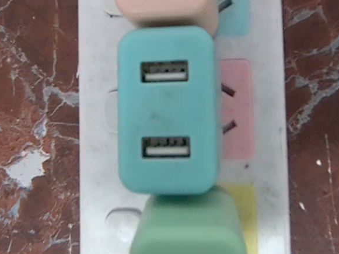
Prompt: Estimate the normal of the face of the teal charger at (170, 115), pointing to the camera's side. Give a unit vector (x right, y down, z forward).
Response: x=-0.16, y=0.05, z=-0.99

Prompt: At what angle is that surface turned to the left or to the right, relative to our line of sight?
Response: 9 degrees left

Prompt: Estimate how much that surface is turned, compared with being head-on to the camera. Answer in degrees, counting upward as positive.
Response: -2

